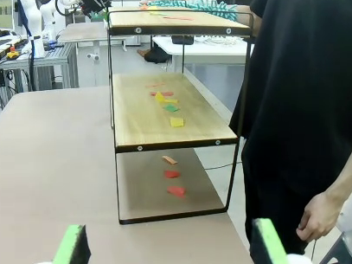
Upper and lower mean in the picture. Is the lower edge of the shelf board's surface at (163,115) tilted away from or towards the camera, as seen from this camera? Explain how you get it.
Normal (right, down, forward): (-0.01, -0.88, -0.47)
Result: towards the camera
